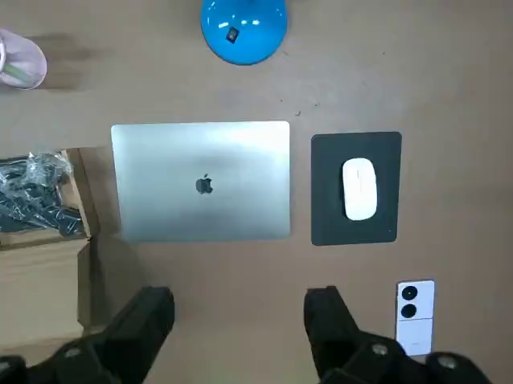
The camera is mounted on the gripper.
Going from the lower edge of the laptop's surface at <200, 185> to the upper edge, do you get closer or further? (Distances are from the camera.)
closer
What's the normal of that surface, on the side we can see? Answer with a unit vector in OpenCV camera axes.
[0.02, 0.19, -0.98]
